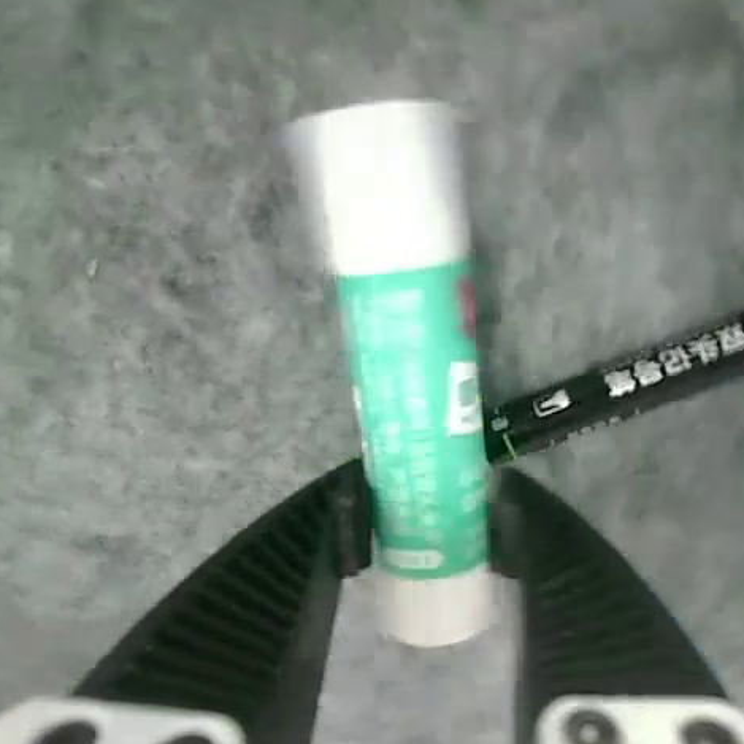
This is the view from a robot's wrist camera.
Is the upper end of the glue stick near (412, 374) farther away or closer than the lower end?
closer
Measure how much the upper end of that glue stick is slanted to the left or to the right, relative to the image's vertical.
left by 6°
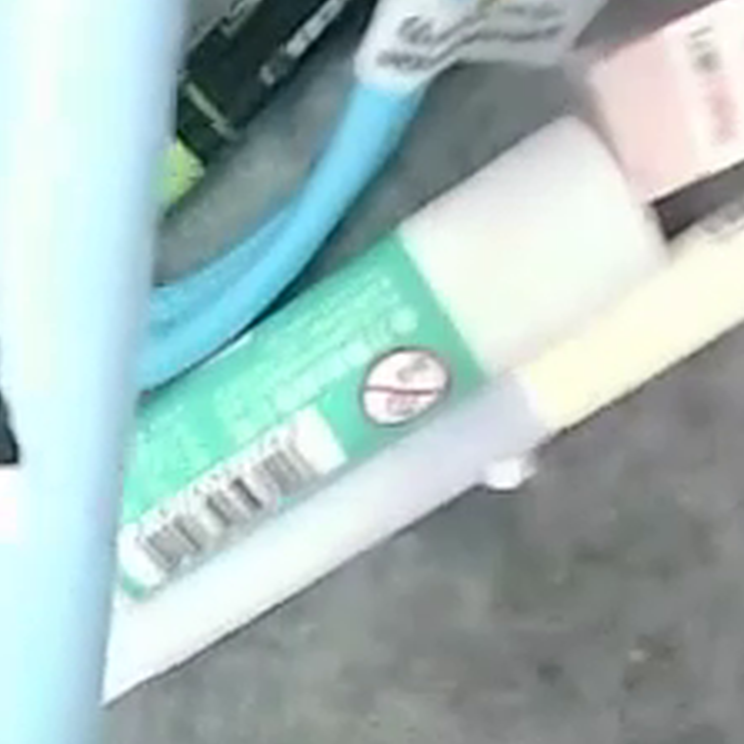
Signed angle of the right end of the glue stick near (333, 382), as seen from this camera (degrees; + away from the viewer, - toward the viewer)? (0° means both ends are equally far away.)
-6
